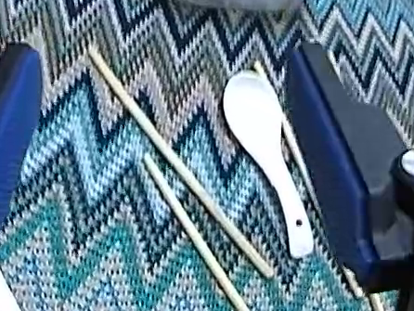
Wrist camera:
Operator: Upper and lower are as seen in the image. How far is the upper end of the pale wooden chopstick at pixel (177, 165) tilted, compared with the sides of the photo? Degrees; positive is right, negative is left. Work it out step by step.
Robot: Ends: upper (88, 47); lower (272, 278)
Result: -39
